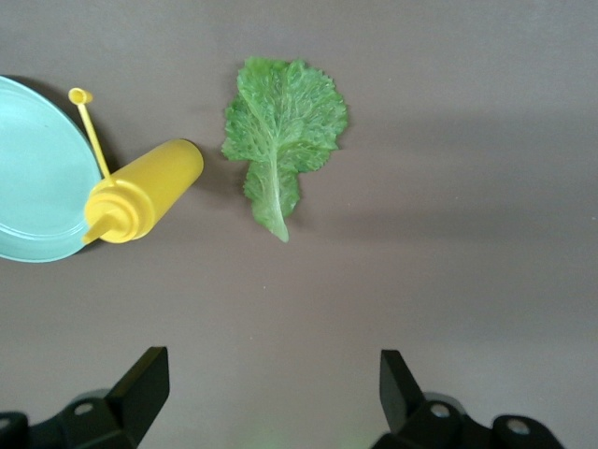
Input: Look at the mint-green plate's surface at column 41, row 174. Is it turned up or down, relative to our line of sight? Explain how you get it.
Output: Normal (right, down, forward): x=-0.04, y=0.40, z=-0.92
Result: down
